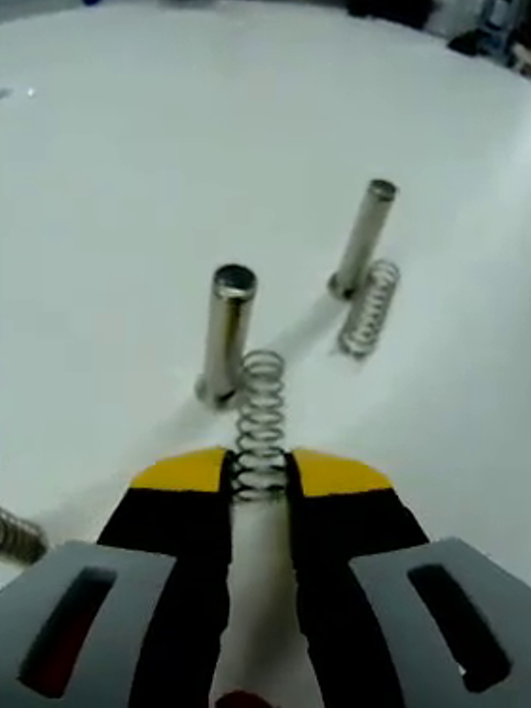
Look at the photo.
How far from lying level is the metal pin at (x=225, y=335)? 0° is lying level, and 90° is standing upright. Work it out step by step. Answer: Ends: upper (x=236, y=263); lower (x=215, y=406)
Axis, lower to upper (right, down, forward): (0.16, -0.56, -0.81)
Up: (0.16, -0.56, -0.82)
Result: 90°.
